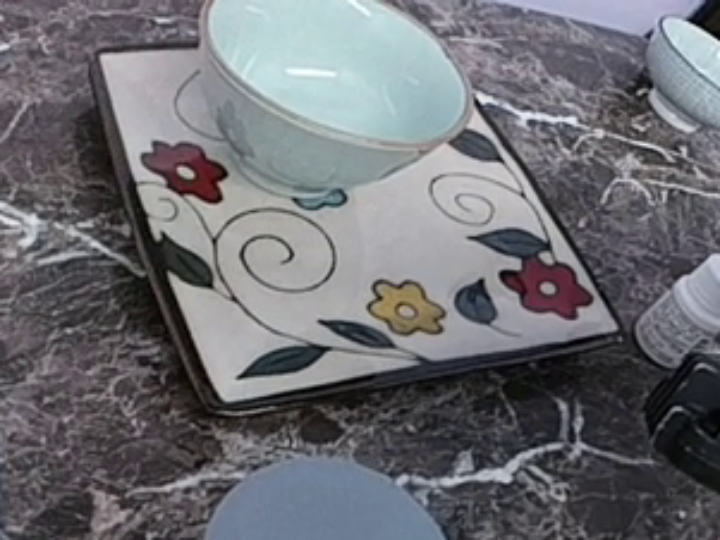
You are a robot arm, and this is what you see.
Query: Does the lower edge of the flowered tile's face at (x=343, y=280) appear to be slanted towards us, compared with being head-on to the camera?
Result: Yes
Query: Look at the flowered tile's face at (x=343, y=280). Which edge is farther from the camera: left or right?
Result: Right
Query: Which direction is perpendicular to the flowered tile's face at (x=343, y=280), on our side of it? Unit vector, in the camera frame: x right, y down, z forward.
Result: [0.36, -0.69, -0.63]
